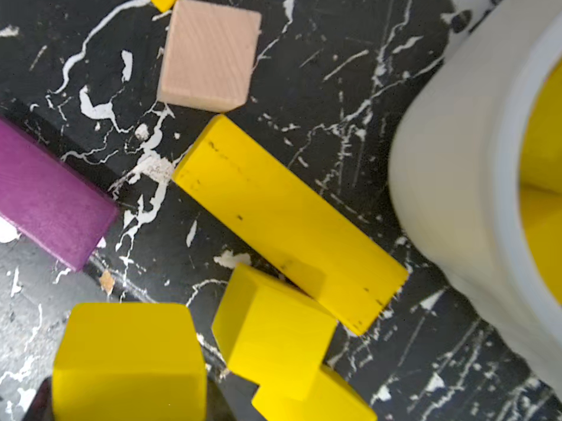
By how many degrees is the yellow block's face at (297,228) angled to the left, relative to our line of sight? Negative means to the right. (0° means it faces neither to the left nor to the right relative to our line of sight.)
-21
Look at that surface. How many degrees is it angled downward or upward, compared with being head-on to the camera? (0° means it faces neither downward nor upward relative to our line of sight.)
12° down
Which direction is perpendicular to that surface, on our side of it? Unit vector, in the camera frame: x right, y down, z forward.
x=0.32, y=0.15, z=-0.94
